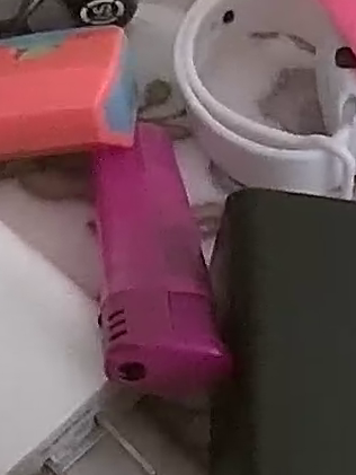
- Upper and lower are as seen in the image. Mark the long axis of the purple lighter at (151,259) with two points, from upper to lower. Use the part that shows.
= (126,124) and (171,396)
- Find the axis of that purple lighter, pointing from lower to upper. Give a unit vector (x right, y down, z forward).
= x=-0.12, y=-0.58, z=0.81
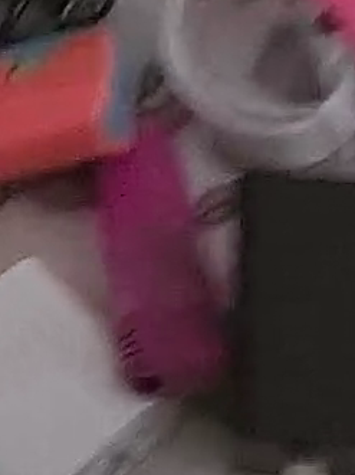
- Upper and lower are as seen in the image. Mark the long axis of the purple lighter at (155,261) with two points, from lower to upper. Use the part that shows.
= (178,396) and (131,126)
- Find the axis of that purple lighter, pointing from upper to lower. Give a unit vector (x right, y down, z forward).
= x=0.13, y=0.64, z=-0.75
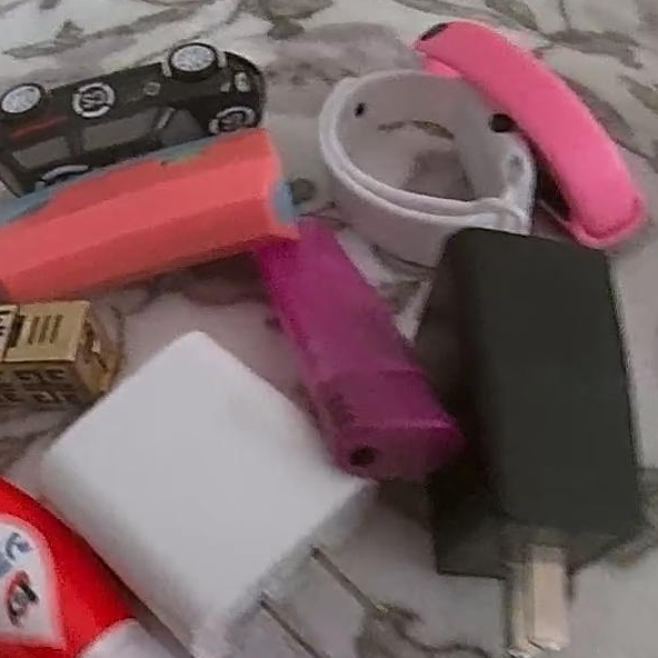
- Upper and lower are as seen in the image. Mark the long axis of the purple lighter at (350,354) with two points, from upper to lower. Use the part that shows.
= (279,230) and (414,482)
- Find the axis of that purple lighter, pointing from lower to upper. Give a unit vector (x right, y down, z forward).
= x=-0.27, y=-0.53, z=0.81
